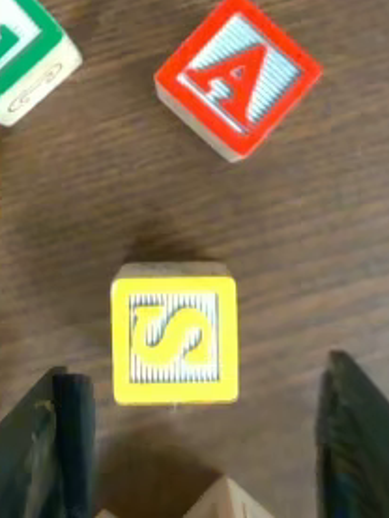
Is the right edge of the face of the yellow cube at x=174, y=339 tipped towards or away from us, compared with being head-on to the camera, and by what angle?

0 deg.

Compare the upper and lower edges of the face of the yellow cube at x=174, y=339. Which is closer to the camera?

Upper.

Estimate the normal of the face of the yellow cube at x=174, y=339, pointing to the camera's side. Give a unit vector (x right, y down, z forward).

(0.04, 0.13, -0.99)

